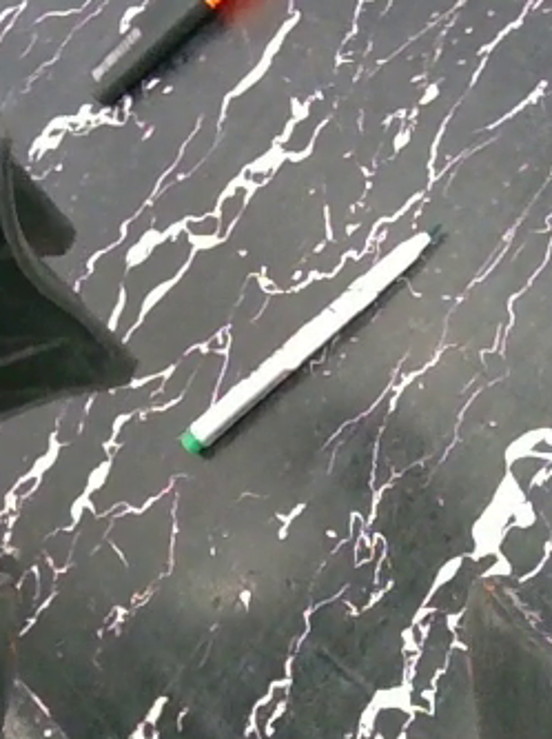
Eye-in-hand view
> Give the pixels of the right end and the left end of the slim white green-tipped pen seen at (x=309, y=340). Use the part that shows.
(x=437, y=228) and (x=185, y=447)
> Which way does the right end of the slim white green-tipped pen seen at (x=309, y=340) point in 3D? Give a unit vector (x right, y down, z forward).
(0.75, -0.65, -0.14)
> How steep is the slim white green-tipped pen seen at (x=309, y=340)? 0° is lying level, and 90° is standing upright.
2°
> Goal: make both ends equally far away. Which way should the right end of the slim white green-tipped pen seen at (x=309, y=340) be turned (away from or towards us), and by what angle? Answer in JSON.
{"turn": "away", "degrees": 6}
